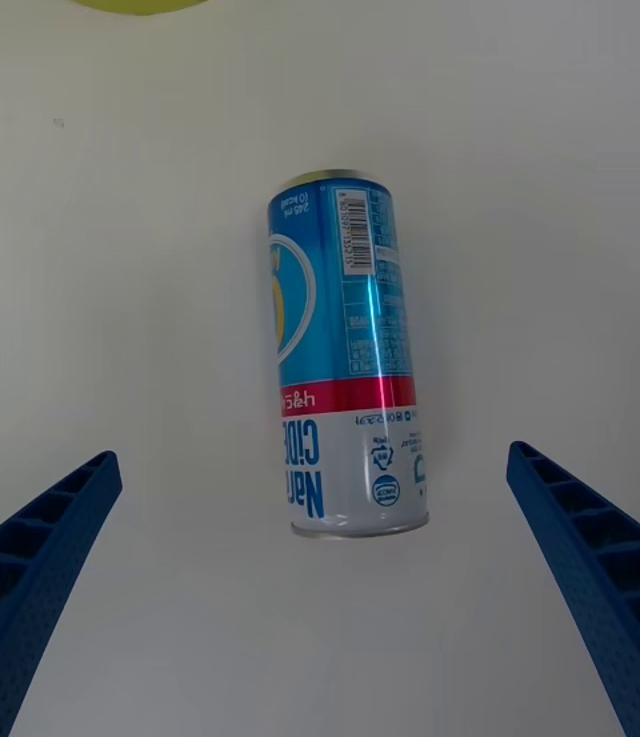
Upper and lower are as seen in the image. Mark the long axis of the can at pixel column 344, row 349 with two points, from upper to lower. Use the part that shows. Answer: column 326, row 171 and column 362, row 536
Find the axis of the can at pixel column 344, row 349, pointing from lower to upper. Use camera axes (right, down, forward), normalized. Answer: x=-0.09, y=-0.99, z=0.08
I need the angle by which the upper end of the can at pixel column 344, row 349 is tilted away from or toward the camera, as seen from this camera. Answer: 7 degrees away from the camera.
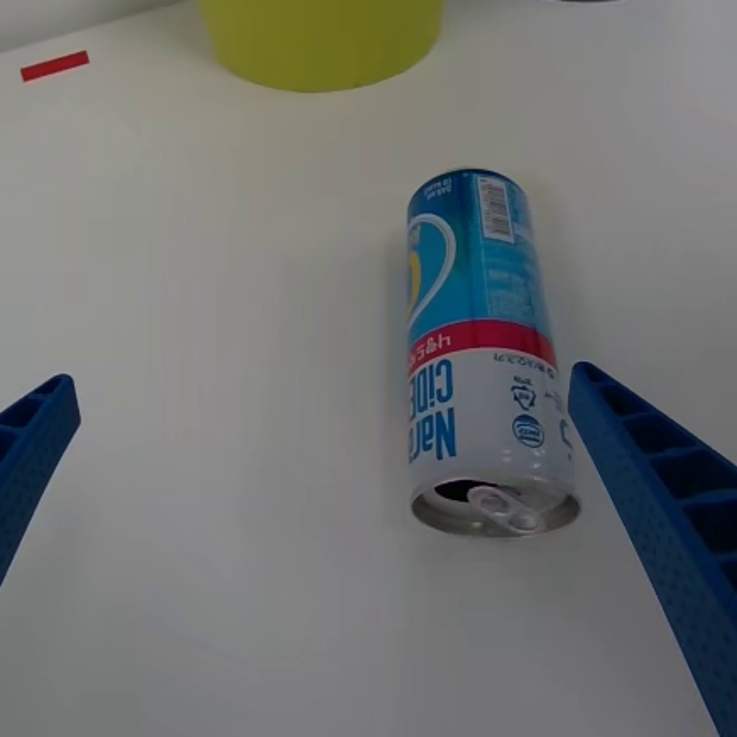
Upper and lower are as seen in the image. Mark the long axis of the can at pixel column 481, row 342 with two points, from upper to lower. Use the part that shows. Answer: column 462, row 169 and column 502, row 536
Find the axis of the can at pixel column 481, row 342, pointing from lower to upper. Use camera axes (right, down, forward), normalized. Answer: x=0.03, y=-0.87, z=0.49
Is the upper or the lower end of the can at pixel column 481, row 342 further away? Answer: The upper end.
